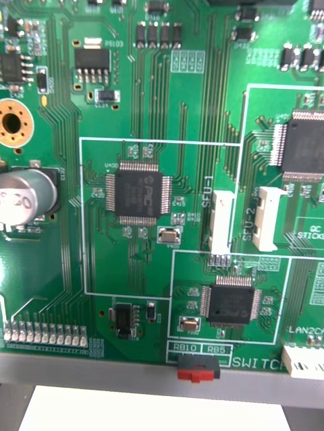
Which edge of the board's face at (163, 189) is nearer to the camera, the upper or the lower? the upper edge
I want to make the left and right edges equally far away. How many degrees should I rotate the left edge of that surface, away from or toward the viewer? turn it toward the viewer by 2 degrees
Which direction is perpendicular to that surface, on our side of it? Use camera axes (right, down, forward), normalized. x=-0.04, y=0.27, z=-0.96
